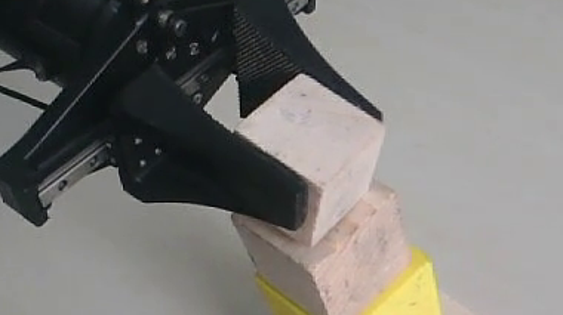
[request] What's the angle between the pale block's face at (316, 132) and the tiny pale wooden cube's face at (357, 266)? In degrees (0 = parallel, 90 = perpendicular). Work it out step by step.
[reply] Normal (right, down, forward): x=-0.03, y=-0.59, z=-0.81
Other normal: x=0.64, y=0.38, z=-0.67
Result: 73 degrees
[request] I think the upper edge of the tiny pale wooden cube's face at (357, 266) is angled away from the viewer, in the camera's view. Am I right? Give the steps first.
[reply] Normal (right, down, forward): x=0.64, y=0.38, z=-0.67
Result: No
